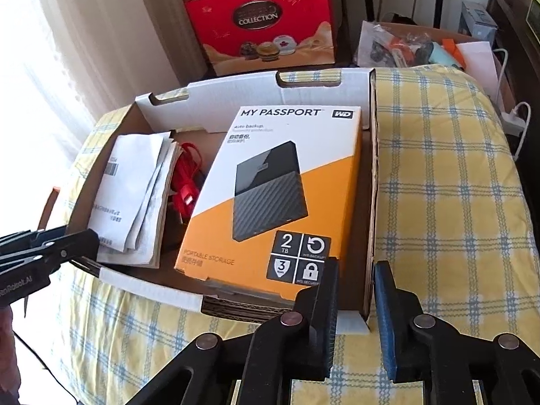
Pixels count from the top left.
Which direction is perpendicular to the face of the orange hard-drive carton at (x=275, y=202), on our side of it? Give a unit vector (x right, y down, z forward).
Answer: x=-0.29, y=-0.49, z=-0.82
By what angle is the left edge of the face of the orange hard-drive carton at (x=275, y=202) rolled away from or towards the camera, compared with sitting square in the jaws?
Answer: away by 2 degrees
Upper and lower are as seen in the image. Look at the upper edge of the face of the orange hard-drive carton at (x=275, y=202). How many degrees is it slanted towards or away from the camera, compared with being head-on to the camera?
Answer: away by 31 degrees
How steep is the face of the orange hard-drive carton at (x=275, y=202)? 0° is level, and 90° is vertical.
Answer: 2 degrees
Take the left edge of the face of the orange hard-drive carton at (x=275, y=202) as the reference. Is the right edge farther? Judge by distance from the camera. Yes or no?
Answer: no
